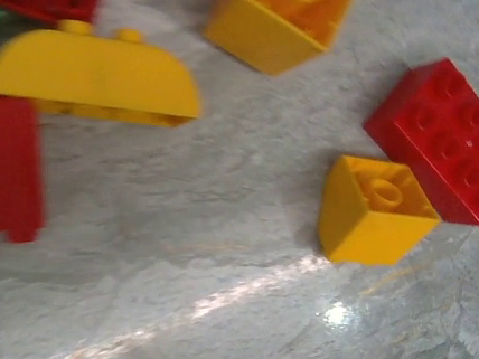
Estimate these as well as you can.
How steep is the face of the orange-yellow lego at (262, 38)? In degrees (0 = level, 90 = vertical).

90 deg

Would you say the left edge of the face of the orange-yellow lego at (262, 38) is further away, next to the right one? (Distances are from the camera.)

Yep

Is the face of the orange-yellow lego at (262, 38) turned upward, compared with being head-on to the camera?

Nope

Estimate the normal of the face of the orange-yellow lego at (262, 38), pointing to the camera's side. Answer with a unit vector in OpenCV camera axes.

(-0.43, 0.89, -0.15)

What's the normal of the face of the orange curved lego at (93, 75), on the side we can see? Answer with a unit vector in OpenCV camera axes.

(0.35, 0.01, -0.93)

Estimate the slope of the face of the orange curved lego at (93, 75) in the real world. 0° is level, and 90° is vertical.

0 deg

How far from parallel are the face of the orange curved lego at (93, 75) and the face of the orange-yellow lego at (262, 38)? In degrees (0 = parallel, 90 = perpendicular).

90 deg

